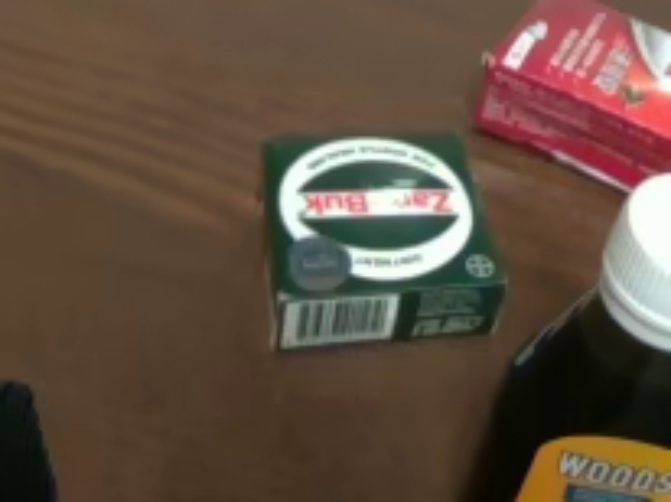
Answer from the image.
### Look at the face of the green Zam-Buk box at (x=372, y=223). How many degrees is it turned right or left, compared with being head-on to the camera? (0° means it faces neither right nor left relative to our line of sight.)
9° right.

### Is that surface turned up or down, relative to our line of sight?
Up.

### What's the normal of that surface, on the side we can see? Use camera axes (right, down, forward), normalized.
(0.10, -0.63, -0.77)

